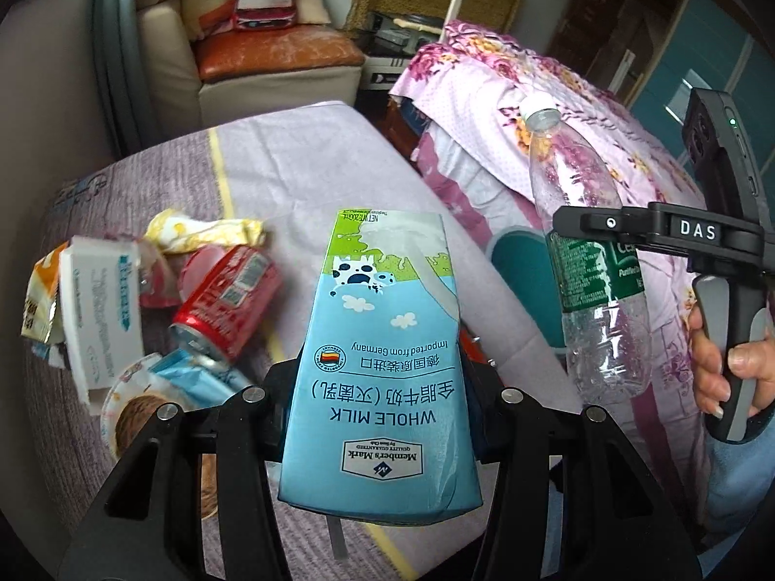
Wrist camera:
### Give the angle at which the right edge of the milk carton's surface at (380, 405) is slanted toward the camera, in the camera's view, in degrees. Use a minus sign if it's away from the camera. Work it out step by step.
Normal (right, down, forward): x=0.03, y=-0.69, z=-0.72
Result: -1

